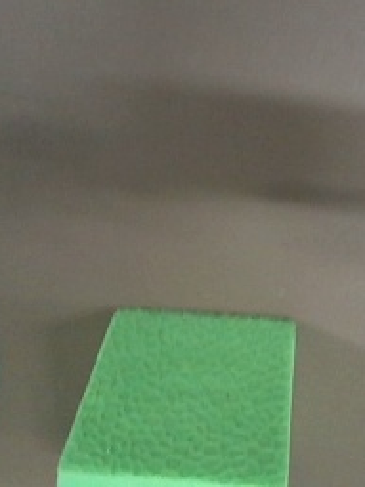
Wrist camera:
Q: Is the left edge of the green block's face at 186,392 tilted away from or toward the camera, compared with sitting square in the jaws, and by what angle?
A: Toward by 1 deg
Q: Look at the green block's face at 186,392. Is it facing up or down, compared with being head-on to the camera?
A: Up
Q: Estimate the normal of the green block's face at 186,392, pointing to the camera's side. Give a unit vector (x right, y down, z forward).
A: x=-0.04, y=-0.84, z=-0.53
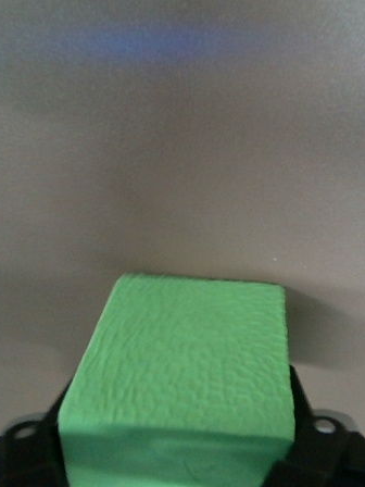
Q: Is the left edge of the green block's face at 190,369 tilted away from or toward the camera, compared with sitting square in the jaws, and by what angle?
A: Toward by 2 deg
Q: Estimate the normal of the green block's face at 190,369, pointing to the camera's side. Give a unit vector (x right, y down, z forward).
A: x=-0.02, y=-0.81, z=-0.58
